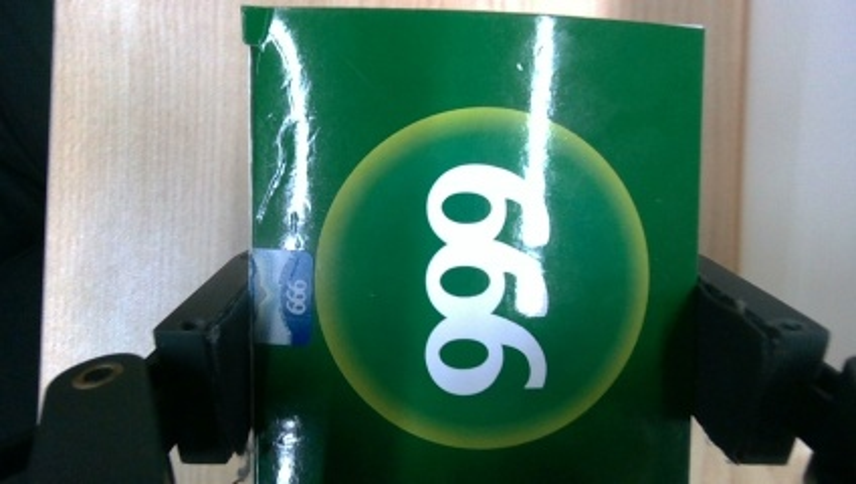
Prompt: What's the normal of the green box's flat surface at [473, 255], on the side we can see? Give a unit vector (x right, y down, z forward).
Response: x=0.04, y=0.07, z=-1.00

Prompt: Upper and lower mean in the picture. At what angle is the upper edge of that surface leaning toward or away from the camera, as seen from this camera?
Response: 6° toward

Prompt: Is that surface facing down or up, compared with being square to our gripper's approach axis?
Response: up

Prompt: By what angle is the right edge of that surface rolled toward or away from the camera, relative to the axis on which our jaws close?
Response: 2° away

